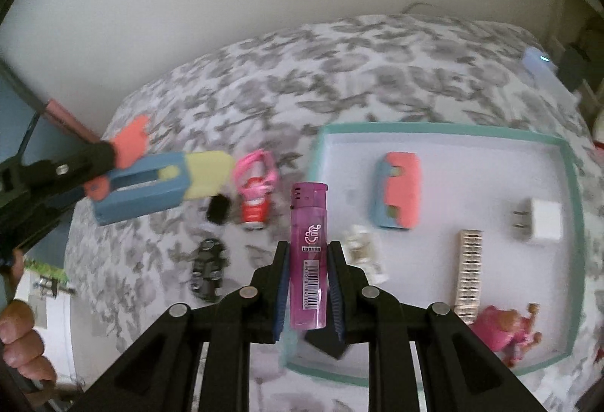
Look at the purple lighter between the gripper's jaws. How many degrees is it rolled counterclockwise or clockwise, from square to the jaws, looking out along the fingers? 0°
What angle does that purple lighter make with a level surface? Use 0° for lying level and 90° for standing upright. 9°
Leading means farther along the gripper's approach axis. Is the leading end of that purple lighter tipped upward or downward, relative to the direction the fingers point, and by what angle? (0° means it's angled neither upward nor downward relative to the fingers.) up by 61°
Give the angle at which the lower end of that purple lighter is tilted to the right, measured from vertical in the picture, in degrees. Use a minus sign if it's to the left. 0
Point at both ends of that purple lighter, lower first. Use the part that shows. (x=308, y=331) and (x=309, y=182)
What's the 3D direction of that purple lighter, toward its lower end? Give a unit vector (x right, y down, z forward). x=-0.01, y=0.99, z=-0.17
